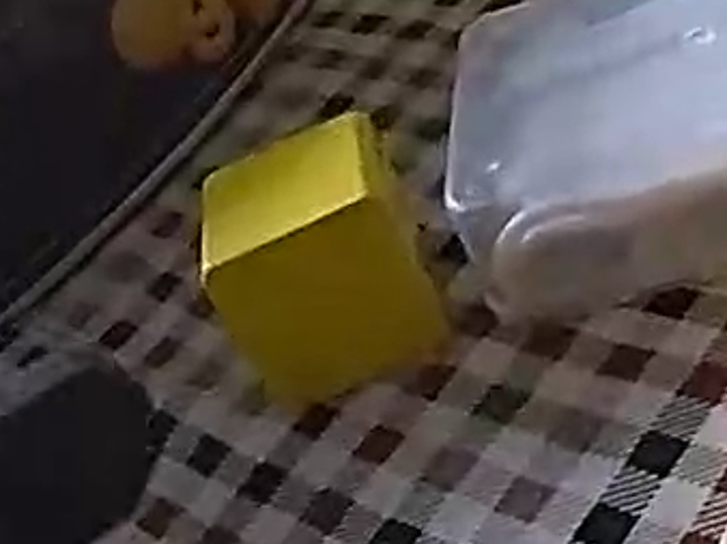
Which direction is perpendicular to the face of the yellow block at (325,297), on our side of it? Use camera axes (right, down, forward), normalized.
(0.07, 0.56, -0.83)
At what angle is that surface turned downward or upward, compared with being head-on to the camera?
35° downward
